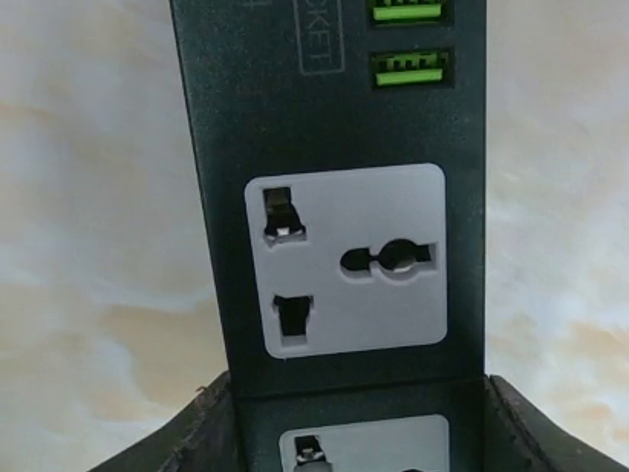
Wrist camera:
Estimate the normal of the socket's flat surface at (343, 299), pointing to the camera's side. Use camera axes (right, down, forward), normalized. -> (0.01, 0.28, -0.96)
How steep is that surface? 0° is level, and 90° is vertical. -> 4 degrees.
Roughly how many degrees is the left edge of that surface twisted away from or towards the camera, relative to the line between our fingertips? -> 5 degrees towards the camera.
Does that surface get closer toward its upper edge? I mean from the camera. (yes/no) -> Yes.
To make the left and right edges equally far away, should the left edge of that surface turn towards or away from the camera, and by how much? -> Turn it 3 degrees away from the camera.
